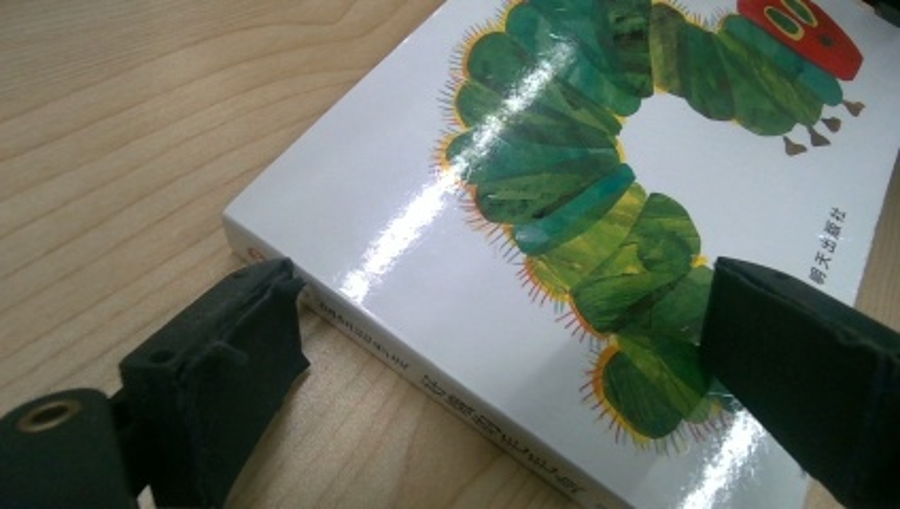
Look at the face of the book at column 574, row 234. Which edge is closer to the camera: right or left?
left

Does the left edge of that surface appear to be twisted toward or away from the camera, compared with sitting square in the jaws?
toward

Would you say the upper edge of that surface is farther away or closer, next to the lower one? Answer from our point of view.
farther away

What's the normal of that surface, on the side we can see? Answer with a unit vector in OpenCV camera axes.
(0.18, -0.39, -0.90)

